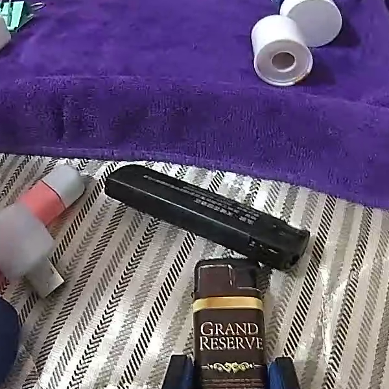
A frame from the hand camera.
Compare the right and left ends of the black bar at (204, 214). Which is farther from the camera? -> The left end
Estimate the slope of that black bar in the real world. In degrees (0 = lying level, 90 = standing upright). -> 0°
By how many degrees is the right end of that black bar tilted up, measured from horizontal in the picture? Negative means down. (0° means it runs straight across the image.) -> -23
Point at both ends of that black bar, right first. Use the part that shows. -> (302, 256) and (105, 174)
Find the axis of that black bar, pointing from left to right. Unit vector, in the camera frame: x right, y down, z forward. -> [0.86, 0.35, -0.36]
